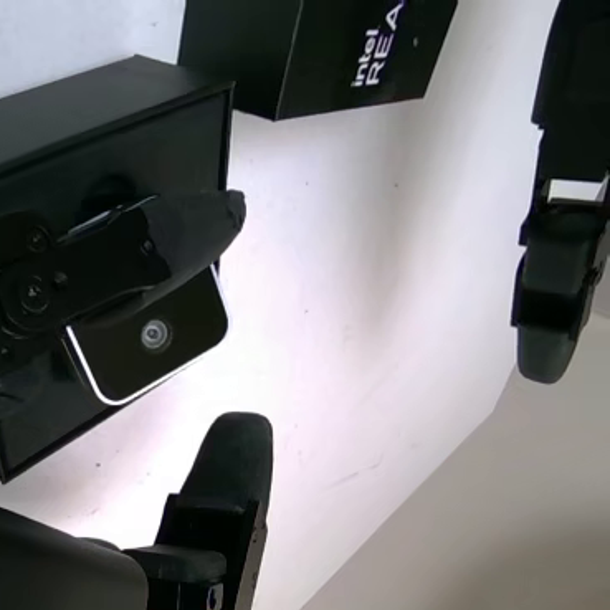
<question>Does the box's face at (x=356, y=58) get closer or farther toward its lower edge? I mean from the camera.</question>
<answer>Farther</answer>
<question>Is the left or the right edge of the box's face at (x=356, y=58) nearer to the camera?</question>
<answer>Left</answer>
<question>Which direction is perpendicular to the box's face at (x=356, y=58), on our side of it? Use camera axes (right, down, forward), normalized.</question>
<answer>(0.79, 0.44, -0.42)</answer>
